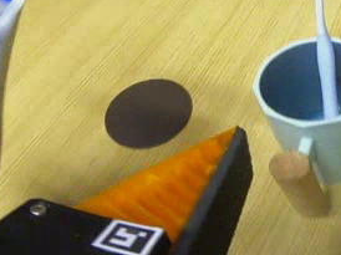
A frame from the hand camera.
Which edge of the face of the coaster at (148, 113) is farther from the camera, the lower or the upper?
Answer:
Upper.
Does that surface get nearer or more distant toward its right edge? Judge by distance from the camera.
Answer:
Nearer.
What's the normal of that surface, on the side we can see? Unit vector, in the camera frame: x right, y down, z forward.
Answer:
x=-0.39, y=-0.53, z=-0.75
